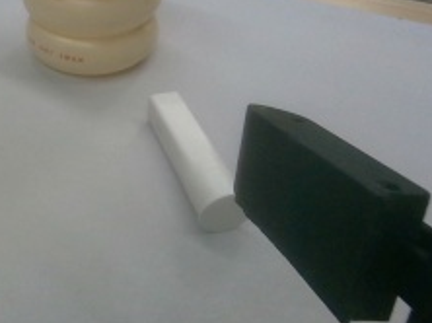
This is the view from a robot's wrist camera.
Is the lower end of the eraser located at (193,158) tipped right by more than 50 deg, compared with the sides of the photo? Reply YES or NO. NO
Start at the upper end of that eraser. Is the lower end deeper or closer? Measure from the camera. closer
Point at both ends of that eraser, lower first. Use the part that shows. (228,230) and (159,92)
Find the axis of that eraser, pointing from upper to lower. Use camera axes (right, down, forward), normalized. x=0.35, y=0.69, z=-0.63
